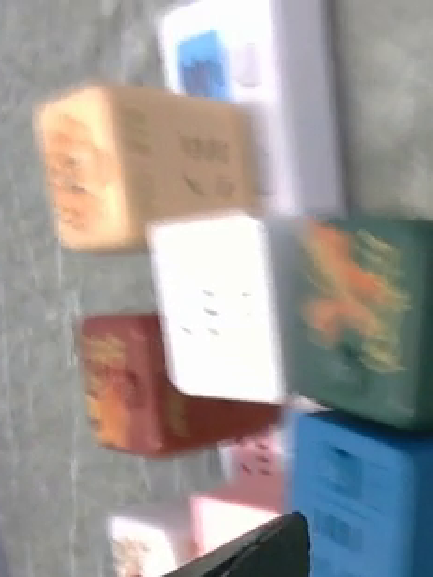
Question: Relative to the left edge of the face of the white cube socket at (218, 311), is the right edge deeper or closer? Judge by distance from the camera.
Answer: Closer

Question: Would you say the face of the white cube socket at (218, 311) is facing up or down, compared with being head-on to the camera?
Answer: Down

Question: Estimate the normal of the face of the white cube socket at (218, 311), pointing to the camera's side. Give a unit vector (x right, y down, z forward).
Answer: x=-0.83, y=0.07, z=-0.56

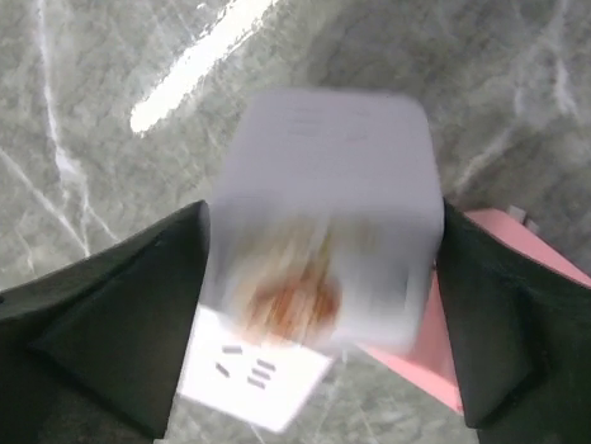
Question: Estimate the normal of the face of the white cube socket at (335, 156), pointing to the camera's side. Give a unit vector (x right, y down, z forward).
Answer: x=0.01, y=-0.70, z=-0.71

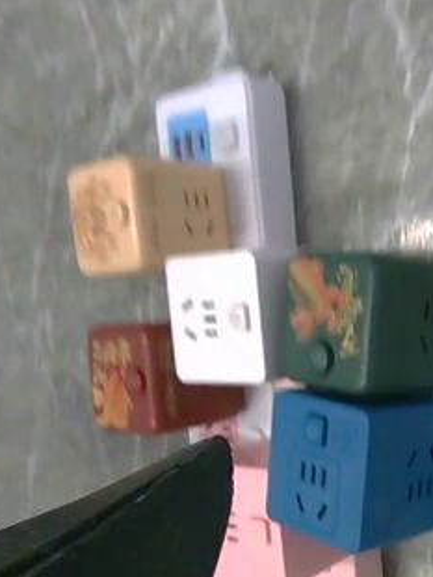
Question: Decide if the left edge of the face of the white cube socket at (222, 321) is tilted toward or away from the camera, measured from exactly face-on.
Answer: Away

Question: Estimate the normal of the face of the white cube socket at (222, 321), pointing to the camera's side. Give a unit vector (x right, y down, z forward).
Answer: x=-0.75, y=0.04, z=-0.66

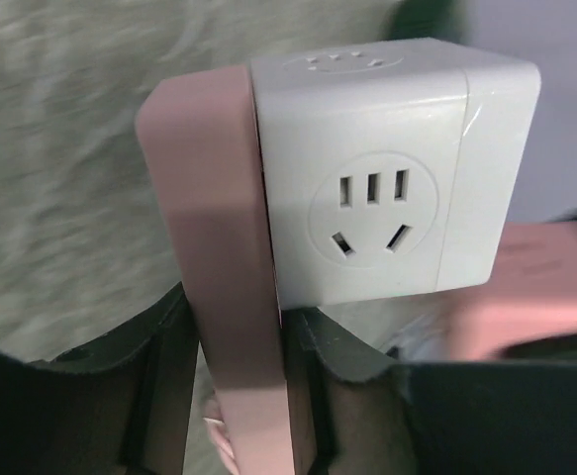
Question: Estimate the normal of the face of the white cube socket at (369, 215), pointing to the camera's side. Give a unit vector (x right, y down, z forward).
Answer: x=0.10, y=0.50, z=-0.86

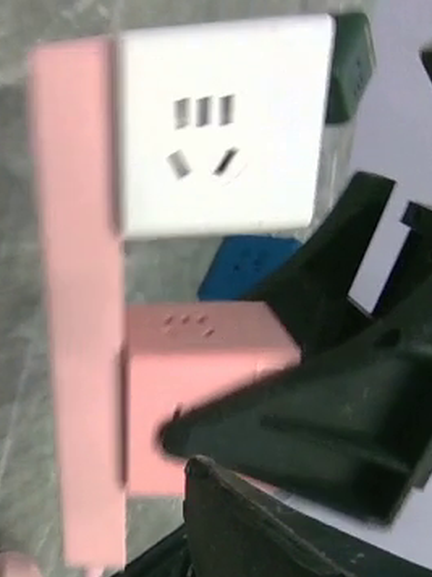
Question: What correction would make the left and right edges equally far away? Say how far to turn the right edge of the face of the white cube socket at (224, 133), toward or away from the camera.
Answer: Turn it toward the camera by 8 degrees

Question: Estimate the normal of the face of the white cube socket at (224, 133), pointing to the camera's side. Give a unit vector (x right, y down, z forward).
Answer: x=0.12, y=0.25, z=-0.96

